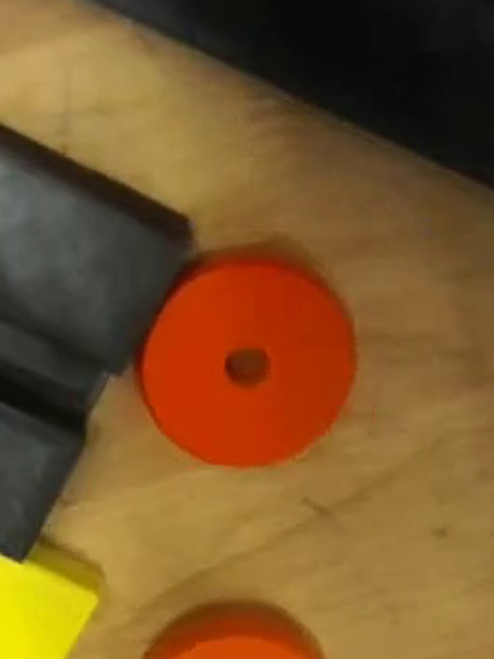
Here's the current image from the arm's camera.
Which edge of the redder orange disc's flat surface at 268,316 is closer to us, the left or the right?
The left edge

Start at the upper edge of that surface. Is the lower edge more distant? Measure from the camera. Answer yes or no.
Yes

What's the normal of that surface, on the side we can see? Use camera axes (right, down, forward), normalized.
[0.13, 0.26, -0.96]

